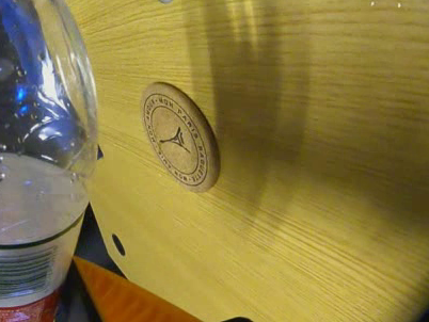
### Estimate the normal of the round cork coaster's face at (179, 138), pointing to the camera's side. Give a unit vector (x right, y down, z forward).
(-0.74, 0.42, -0.53)

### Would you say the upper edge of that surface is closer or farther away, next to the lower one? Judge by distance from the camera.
Closer

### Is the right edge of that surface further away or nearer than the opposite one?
Nearer

